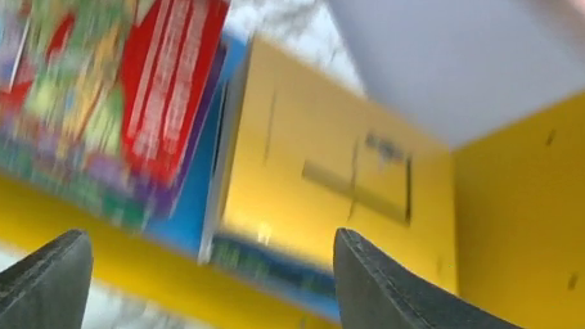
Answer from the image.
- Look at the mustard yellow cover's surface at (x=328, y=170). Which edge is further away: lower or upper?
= the upper edge
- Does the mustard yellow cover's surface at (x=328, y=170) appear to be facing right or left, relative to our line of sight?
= right
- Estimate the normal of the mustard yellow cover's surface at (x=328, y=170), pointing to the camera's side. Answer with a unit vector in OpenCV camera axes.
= (0.63, -0.33, -0.70)
